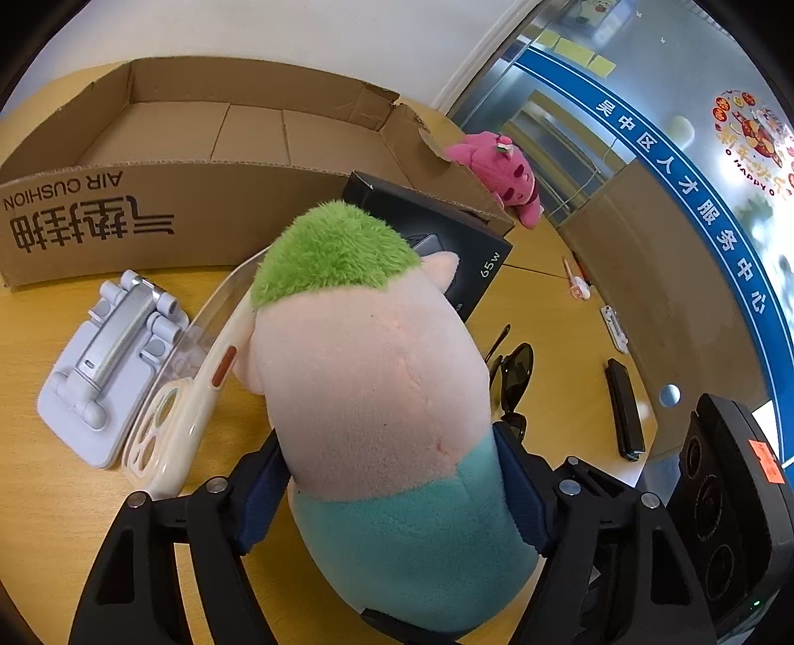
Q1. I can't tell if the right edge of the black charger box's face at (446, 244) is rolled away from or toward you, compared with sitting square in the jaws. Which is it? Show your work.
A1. Normal (right, down, forward): x=0.33, y=0.56, z=-0.76
Line between the fingertips: x=1.00, y=0.01, z=0.03
Result: away from me

